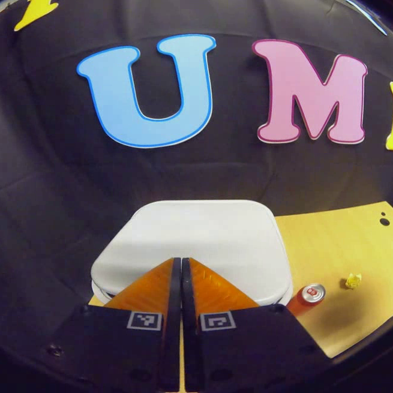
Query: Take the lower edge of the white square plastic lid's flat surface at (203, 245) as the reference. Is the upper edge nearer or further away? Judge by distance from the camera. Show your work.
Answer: Normal (right, down, forward): x=-0.03, y=-0.85, z=-0.52
Result: further away
